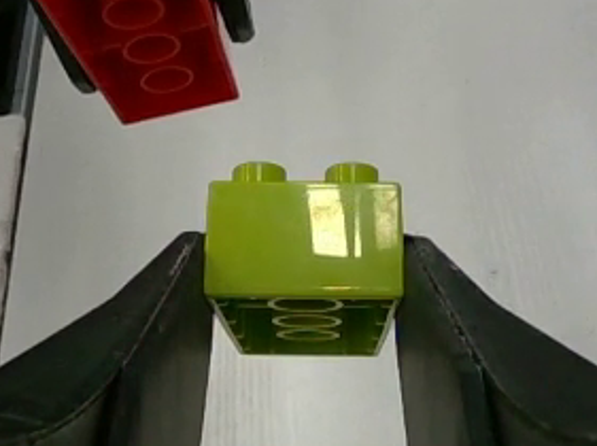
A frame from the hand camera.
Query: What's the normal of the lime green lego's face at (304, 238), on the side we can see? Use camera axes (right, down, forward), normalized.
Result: [-0.06, -0.29, -0.96]
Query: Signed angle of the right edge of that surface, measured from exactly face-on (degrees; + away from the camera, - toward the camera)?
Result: -3
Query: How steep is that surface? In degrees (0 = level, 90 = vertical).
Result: 17 degrees
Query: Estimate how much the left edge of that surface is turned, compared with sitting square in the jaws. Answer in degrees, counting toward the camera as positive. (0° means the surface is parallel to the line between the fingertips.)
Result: -2
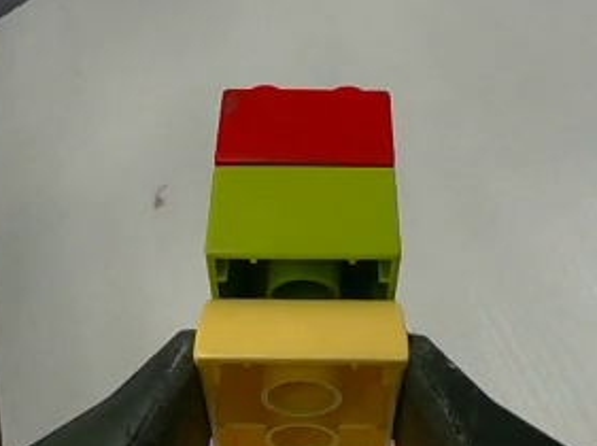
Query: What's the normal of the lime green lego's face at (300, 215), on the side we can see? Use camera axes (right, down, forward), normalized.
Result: [0.00, -0.58, -0.81]
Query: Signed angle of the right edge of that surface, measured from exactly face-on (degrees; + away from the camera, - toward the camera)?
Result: 0
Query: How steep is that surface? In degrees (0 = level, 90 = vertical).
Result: 25 degrees
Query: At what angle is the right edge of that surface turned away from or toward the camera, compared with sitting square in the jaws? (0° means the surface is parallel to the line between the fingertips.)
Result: Away by 1 degree
